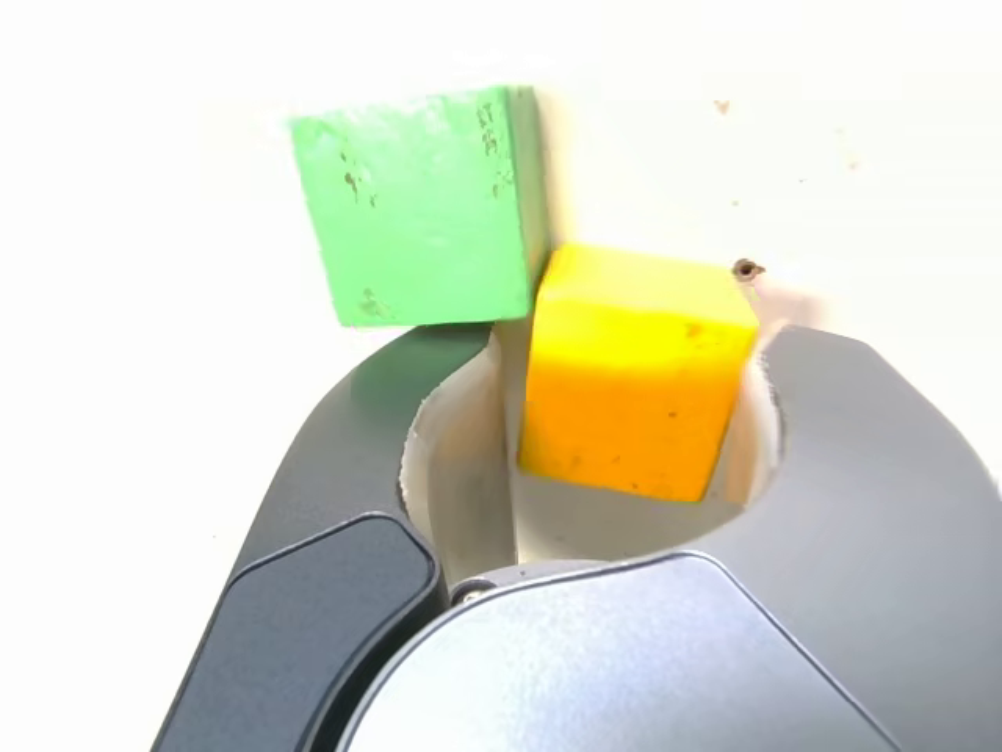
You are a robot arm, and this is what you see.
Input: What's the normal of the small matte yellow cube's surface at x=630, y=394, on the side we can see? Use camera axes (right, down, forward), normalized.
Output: (-0.21, 0.38, -0.90)
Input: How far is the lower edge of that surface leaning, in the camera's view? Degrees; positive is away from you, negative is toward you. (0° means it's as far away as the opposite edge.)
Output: 24
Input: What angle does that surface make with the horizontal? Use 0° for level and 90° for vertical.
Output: 3°
